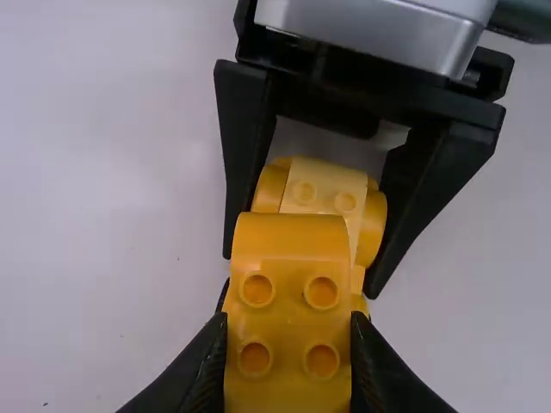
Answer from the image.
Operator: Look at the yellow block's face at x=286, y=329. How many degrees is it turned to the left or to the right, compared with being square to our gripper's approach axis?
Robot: 3 deg to the left
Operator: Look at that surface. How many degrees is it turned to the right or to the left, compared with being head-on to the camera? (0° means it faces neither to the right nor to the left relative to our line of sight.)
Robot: 2 deg to the left
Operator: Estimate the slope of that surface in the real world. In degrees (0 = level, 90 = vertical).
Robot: 7 deg
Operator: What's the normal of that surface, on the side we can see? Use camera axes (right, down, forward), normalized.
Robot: (-0.07, -0.22, -0.97)
